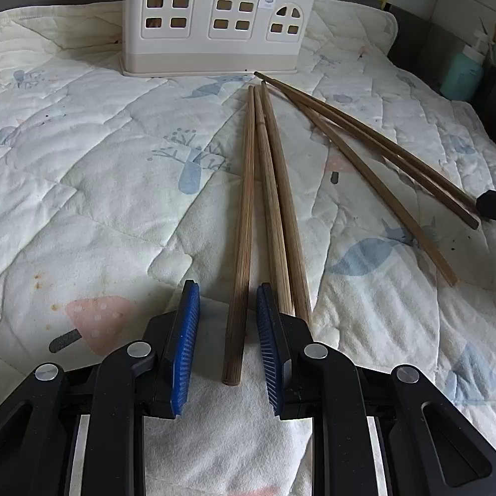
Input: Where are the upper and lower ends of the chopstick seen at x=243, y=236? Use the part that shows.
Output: x=252, y=86 and x=232, y=385
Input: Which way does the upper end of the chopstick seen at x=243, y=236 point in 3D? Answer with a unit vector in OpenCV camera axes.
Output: x=0.04, y=-0.81, z=0.59
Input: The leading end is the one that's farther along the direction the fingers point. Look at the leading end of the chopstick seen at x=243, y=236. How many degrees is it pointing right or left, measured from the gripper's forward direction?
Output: right by 6 degrees
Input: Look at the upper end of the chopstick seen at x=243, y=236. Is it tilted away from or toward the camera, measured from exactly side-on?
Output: away from the camera
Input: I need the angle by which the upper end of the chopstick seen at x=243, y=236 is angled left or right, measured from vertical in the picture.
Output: right by 4 degrees
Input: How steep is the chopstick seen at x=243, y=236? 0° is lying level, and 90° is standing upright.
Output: 0 degrees
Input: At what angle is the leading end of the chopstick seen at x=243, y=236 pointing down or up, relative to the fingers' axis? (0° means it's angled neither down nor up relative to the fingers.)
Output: up by 33 degrees
